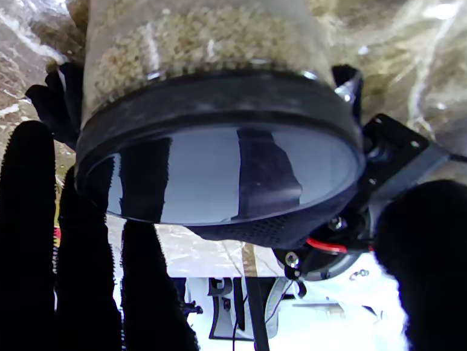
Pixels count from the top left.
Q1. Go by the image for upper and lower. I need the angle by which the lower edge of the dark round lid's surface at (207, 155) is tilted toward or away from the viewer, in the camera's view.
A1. 58 degrees away

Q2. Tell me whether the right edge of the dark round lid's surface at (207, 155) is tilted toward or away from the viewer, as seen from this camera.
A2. away

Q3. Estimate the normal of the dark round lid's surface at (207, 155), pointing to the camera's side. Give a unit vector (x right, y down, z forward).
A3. x=0.16, y=0.87, z=-0.47

